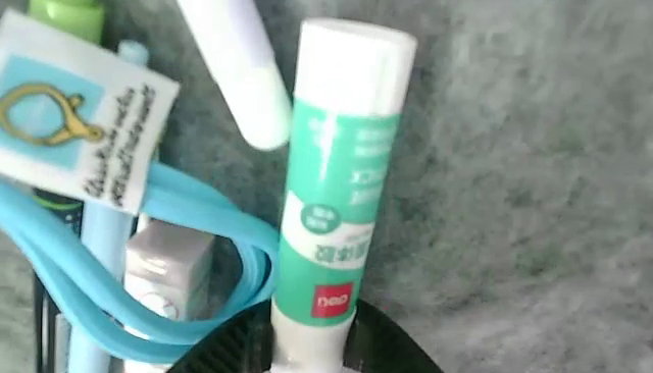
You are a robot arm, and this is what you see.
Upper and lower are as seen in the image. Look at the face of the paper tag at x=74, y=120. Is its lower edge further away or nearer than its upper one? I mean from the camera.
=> nearer
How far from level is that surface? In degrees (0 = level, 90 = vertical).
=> 51 deg
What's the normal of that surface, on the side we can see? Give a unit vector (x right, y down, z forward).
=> [0.47, -0.22, -0.85]
